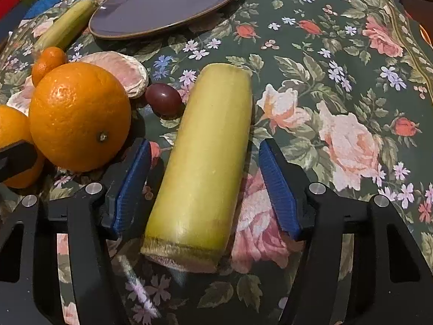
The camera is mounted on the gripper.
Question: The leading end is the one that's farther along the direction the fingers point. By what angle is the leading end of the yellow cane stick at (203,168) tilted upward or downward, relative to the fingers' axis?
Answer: up by 34 degrees

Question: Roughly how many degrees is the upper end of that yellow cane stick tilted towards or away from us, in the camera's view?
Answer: away by 27 degrees

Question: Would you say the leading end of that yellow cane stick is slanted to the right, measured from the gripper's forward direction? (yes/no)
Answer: yes

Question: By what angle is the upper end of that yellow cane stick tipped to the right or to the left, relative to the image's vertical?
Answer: right by 12 degrees

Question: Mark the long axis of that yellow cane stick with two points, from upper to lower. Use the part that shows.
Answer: (224,63) and (180,270)

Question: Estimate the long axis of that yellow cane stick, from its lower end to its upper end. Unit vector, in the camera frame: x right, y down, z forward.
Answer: (0.16, -0.90, 0.39)

